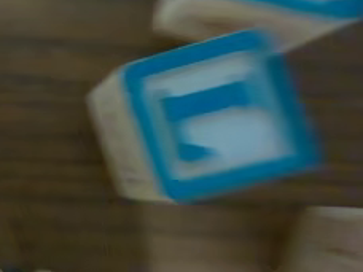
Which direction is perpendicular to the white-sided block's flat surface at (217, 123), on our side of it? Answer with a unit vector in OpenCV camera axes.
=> x=0.33, y=-0.10, z=-0.94
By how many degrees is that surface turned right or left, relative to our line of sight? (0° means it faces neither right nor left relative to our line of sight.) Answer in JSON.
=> {"direction": "right", "degrees": 22}
